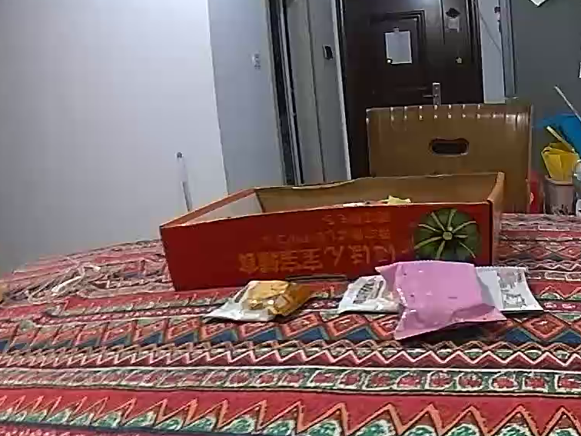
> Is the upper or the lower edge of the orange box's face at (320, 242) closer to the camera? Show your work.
Normal (right, down, forward): (-0.36, 0.23, -0.90)
Result: Upper.
